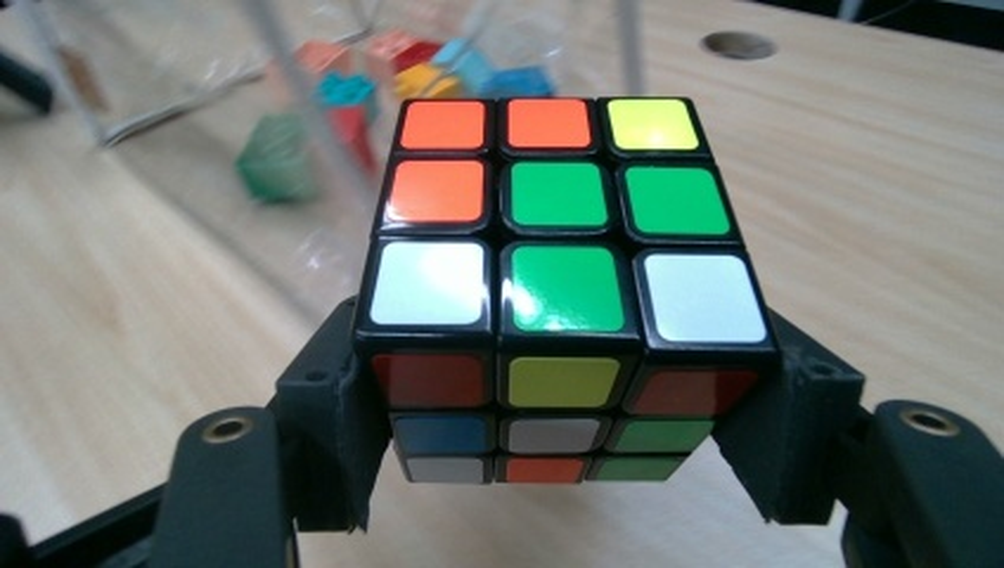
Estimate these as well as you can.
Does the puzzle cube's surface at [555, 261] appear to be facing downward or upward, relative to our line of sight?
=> up
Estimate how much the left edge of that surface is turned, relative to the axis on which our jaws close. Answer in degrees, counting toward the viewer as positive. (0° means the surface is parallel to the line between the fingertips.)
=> 0
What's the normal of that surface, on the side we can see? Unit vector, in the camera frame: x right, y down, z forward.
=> (0.02, -0.56, -0.83)
